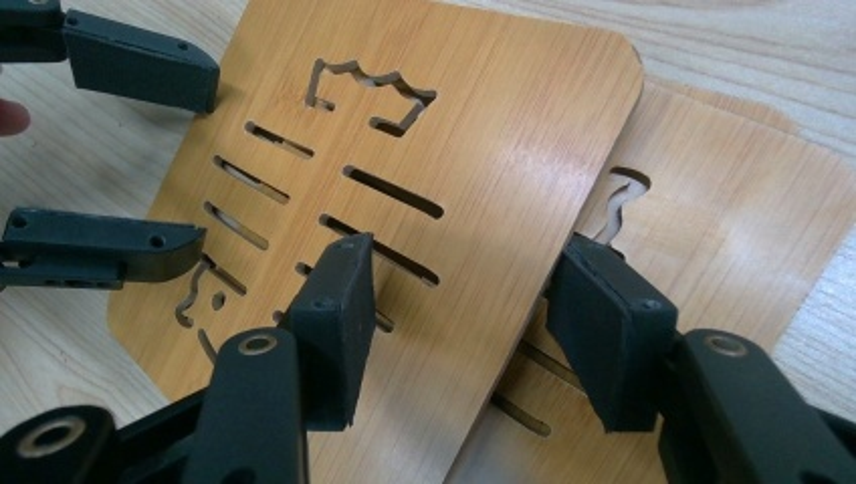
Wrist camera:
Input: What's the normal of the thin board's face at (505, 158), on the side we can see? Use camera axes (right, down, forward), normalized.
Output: [-0.42, -0.16, -0.89]
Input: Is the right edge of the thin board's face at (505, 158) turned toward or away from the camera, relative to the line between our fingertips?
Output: Toward.
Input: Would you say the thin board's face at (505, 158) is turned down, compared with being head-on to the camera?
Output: No.
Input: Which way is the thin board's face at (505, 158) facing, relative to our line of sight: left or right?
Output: Left.
